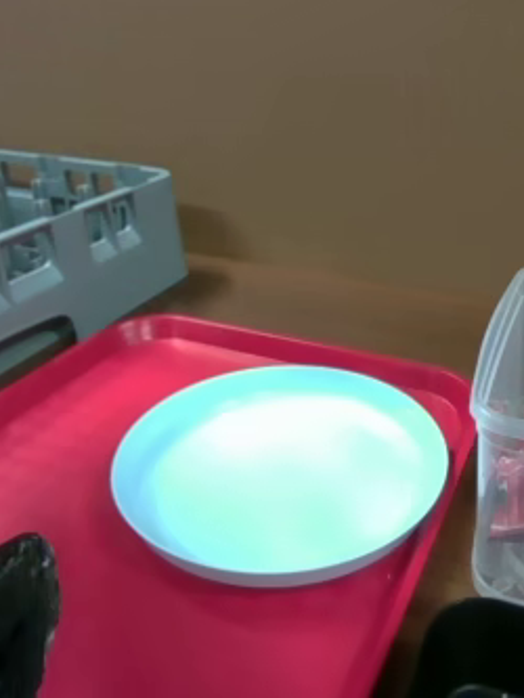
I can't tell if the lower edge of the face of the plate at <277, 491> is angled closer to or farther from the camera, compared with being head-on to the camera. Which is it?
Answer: closer
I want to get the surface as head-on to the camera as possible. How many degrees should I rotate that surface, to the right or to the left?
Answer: turn it right by 5°
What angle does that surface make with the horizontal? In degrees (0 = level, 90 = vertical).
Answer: 1°
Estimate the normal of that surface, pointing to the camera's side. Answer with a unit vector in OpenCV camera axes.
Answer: x=-0.06, y=-0.87, z=-0.49
